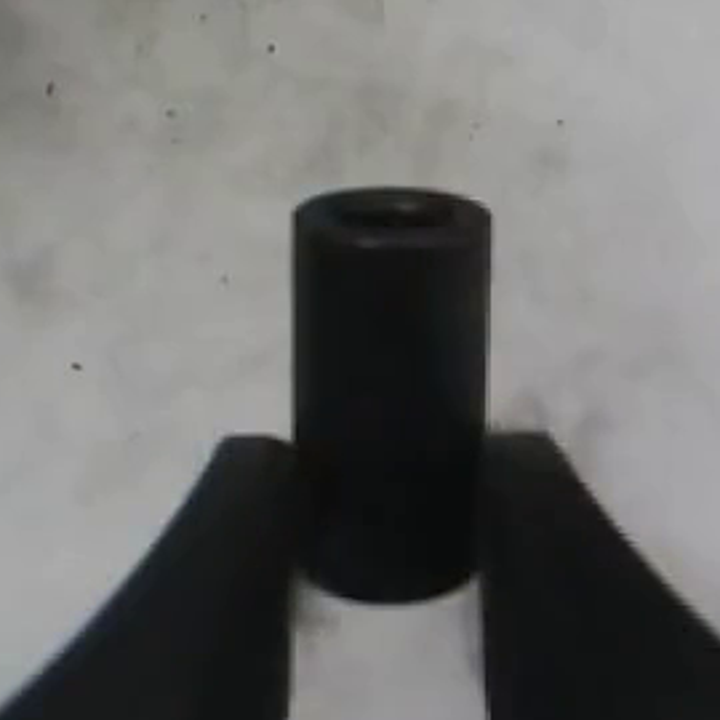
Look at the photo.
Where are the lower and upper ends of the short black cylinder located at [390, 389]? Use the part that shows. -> [384, 601] and [396, 190]
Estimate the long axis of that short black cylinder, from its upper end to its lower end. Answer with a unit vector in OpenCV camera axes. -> [-0.02, 0.90, 0.43]
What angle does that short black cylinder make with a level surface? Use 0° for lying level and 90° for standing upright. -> 32°
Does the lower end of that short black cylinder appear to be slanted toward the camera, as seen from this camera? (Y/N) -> N
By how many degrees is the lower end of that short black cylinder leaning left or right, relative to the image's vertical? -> 2° left
